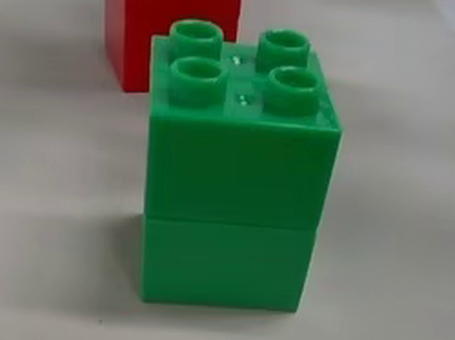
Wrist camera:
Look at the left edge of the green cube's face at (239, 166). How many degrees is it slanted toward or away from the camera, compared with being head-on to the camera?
5 degrees toward
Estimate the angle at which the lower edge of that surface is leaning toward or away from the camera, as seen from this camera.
24 degrees away
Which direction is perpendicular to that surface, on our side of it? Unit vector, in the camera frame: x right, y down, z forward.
x=0.07, y=0.41, z=-0.91
